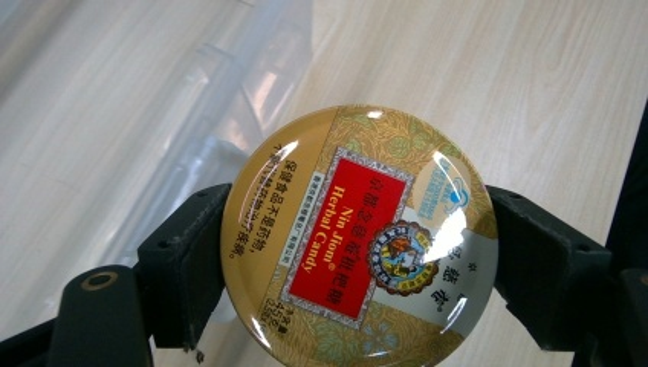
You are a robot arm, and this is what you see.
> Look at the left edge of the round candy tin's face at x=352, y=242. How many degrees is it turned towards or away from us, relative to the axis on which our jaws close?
0°
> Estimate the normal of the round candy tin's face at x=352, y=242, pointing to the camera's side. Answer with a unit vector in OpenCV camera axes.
[-0.01, -0.07, -1.00]
